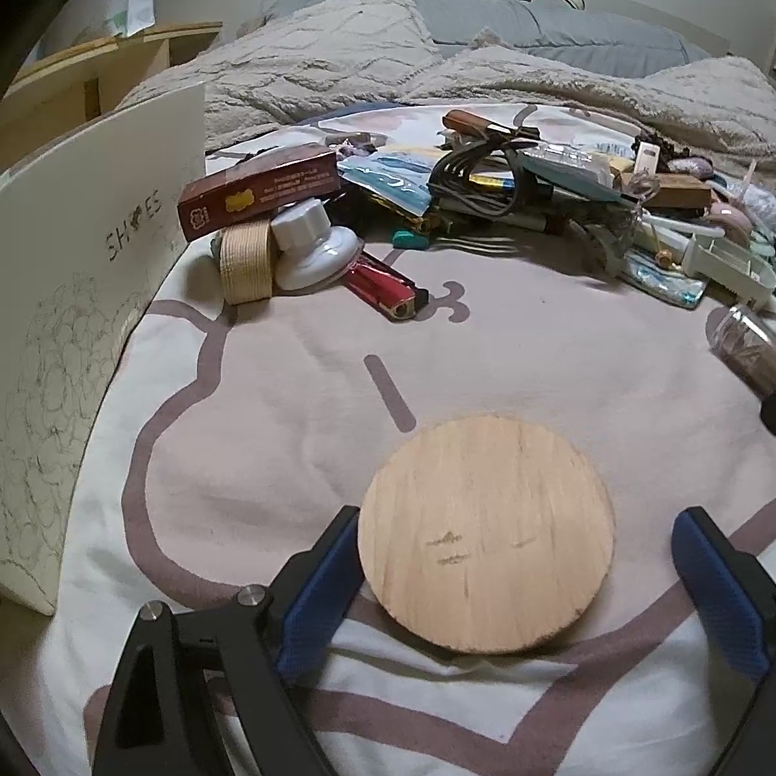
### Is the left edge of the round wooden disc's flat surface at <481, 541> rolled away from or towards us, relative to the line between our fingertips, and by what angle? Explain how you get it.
Normal (right, down, forward): [-0.22, -0.65, -0.73]
Line between the fingertips: [0.95, 0.00, -0.31]
Result: 1° towards

